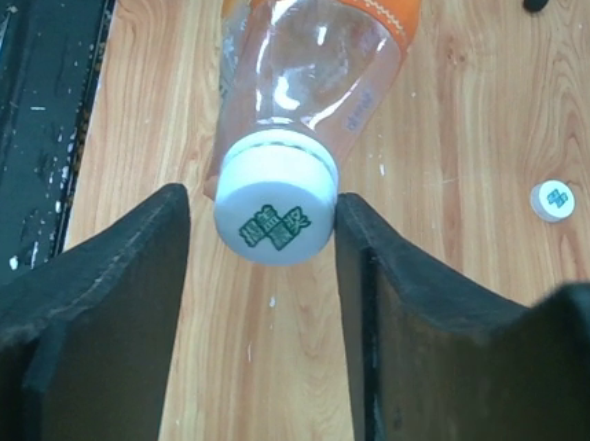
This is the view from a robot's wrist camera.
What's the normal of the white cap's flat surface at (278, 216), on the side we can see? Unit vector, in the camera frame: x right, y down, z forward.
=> (-0.02, 0.59, -0.81)
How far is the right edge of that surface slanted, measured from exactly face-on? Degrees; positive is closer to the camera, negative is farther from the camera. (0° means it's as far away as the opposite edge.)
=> 3
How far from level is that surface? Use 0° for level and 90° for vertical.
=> 50°
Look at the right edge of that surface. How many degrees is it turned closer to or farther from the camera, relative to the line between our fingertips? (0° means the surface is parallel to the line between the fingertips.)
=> 1° closer to the camera
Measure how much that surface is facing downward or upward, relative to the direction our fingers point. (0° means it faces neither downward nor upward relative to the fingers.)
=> 23° upward
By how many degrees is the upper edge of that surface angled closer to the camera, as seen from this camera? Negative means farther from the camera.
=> 36
